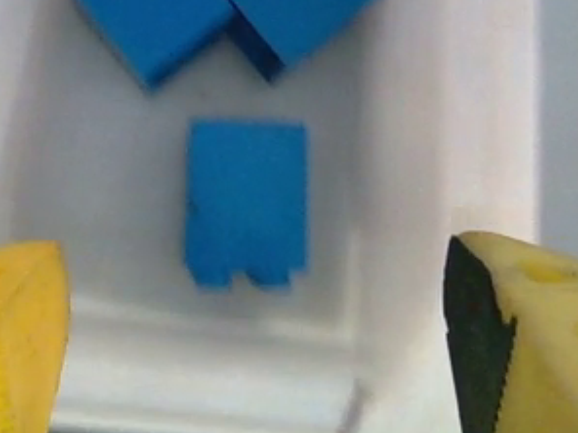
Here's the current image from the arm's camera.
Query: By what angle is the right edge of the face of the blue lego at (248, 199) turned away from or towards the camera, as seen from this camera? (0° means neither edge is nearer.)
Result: away from the camera by 5°
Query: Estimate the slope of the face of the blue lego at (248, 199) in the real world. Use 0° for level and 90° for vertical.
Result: 1°
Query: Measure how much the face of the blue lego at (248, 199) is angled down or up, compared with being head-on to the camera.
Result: up by 3°
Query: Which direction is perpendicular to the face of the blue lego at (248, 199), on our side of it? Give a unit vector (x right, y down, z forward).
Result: (0.14, -0.02, -0.99)
